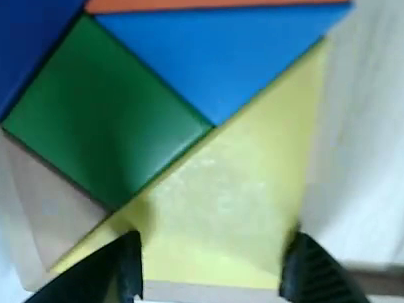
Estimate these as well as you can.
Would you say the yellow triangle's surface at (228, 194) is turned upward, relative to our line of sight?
No
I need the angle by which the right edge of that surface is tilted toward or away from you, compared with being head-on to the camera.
5° toward
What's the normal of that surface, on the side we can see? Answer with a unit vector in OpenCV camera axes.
(-0.12, 0.56, -0.82)
